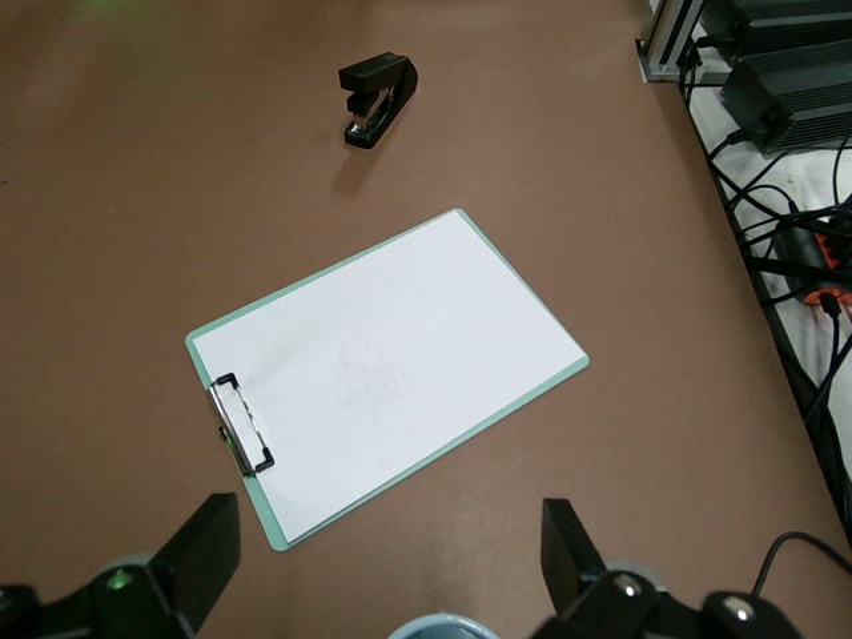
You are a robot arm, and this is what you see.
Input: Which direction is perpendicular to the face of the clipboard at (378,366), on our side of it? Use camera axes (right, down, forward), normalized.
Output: x=0.00, y=-0.53, z=-0.85
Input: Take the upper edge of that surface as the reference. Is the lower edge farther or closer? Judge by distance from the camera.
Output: closer
